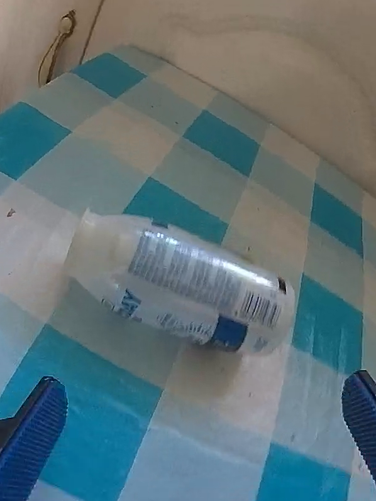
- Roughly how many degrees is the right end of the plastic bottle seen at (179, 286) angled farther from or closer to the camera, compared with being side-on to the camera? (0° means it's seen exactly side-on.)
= farther from the camera by 12°
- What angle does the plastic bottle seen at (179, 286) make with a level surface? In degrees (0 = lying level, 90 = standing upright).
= 2°
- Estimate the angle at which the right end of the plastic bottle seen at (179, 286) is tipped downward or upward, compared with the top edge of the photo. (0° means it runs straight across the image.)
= downward by 22°
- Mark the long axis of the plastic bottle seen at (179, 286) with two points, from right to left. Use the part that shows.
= (289, 331) and (70, 241)
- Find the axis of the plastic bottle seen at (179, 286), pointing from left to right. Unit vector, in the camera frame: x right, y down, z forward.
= (0.90, 0.39, 0.18)
